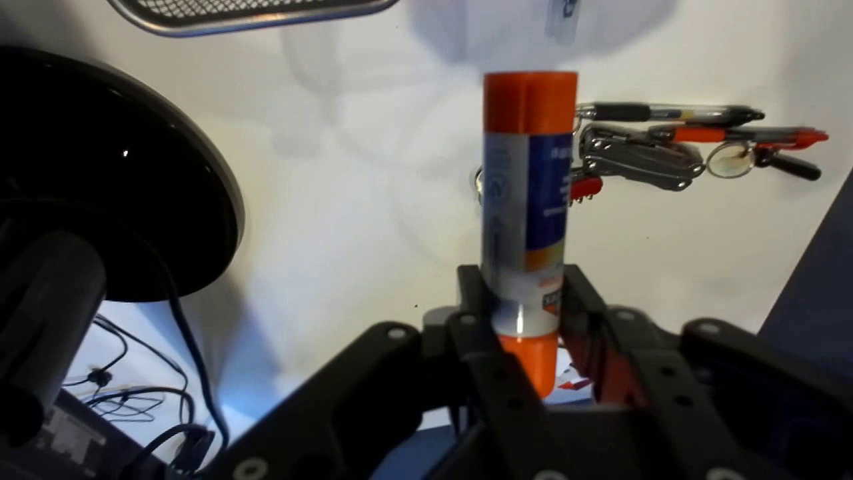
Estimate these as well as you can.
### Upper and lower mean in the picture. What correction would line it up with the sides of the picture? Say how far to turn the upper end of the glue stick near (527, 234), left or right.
turn it left by 1 degree

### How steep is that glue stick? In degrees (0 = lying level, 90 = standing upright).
26 degrees

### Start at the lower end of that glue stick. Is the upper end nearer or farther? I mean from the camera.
nearer

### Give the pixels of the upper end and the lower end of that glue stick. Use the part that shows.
(530, 71) and (524, 395)

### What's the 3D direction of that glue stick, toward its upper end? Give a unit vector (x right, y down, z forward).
[-0.05, -0.94, -0.32]

